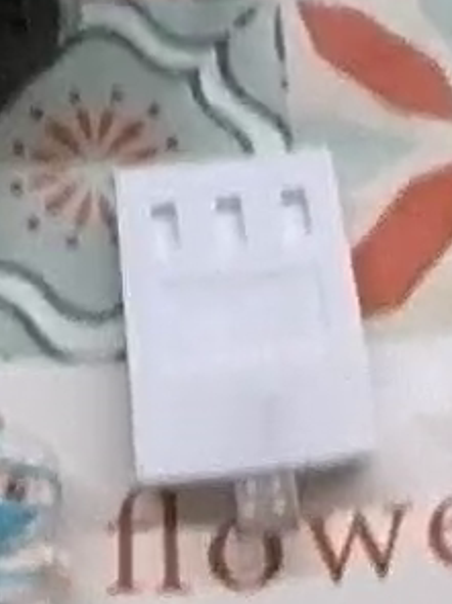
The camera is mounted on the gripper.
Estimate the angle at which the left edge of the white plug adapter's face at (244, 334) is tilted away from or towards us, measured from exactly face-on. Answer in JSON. {"direction": "towards", "degrees": 1}
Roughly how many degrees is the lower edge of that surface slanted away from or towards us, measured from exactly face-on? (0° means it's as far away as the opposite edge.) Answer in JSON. {"direction": "towards", "degrees": 18}
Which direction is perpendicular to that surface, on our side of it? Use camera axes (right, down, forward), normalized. [0.01, -0.34, -0.94]
